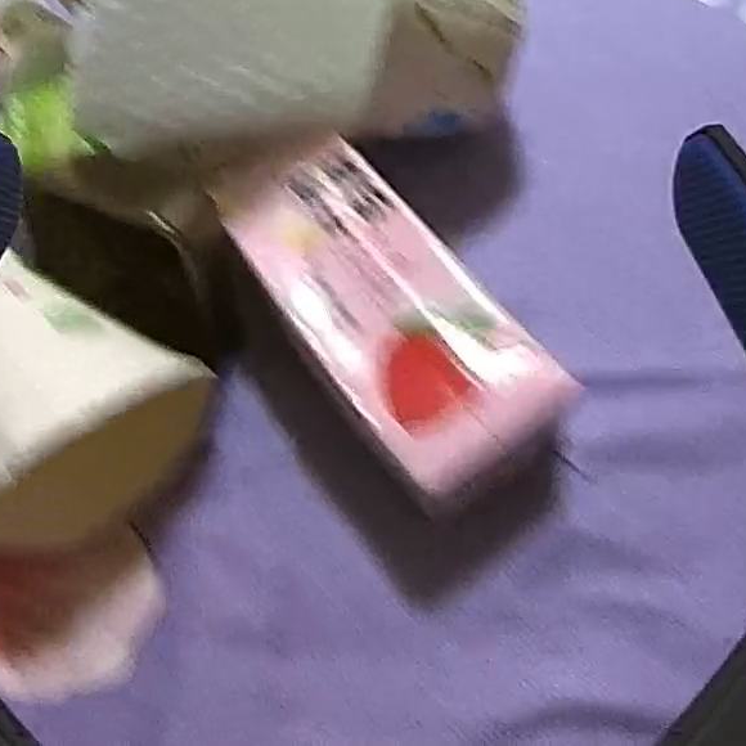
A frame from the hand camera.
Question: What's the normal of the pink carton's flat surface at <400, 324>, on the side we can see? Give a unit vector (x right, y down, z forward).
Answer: [-0.15, -0.39, -0.91]

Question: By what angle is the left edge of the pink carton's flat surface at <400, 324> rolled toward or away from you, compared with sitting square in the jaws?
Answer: 11 deg away.

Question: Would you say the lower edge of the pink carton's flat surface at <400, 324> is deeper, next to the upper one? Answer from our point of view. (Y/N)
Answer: N

